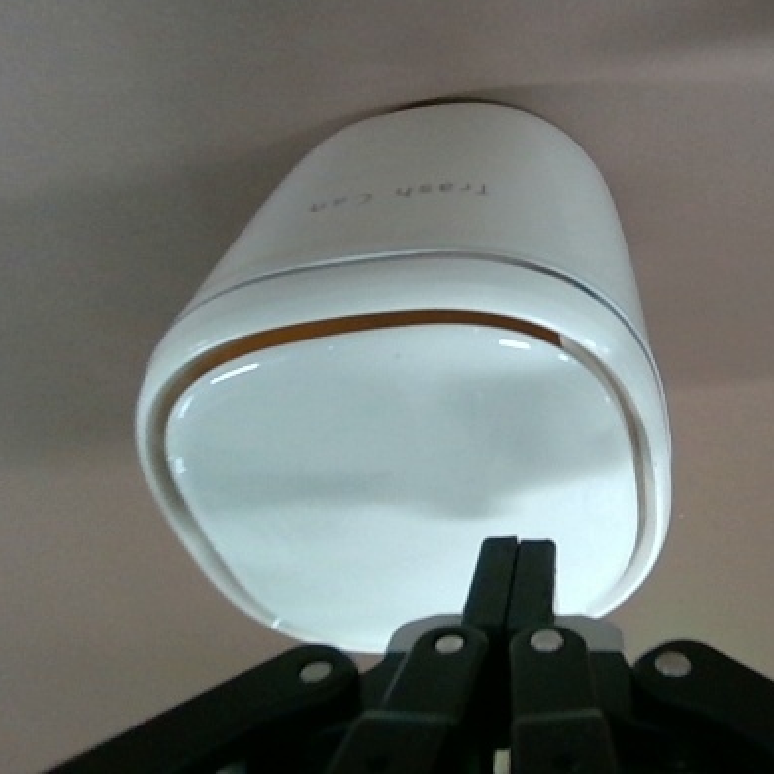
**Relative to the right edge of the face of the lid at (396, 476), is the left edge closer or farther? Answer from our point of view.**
Farther.

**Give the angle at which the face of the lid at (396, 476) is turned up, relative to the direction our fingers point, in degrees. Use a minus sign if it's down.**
-25

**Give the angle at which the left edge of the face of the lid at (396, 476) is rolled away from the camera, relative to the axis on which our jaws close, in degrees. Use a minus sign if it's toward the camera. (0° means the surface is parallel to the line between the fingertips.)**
-2

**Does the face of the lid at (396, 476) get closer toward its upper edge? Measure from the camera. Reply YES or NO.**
YES

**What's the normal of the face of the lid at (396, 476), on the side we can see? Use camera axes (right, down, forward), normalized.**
x=-0.15, y=0.63, z=-0.76

